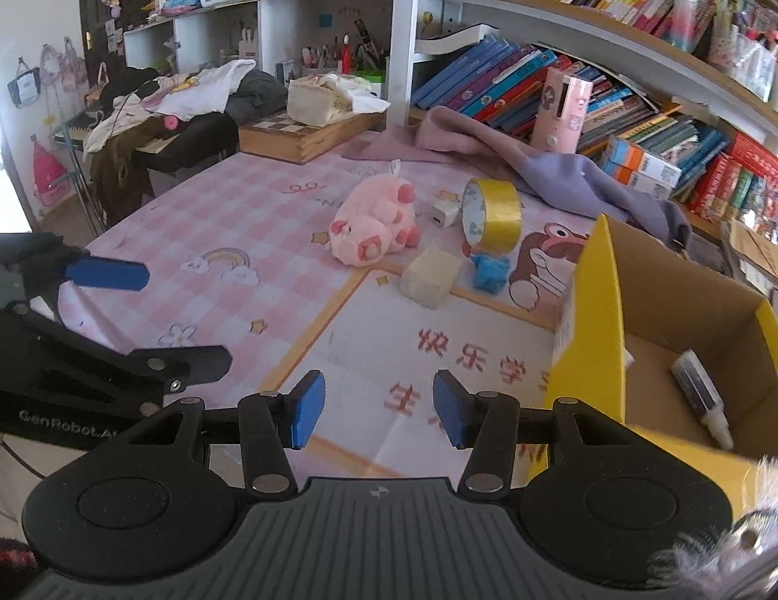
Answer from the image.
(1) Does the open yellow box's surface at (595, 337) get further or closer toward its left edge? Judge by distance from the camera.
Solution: Further
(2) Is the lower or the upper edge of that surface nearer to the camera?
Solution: The lower edge
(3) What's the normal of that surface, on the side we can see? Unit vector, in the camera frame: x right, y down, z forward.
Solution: [-0.91, -0.34, 0.22]
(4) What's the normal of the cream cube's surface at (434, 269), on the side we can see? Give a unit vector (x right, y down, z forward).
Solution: [0.12, -0.65, -0.75]
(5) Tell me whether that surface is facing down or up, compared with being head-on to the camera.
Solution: Up
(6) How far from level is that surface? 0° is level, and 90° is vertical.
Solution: 4 deg
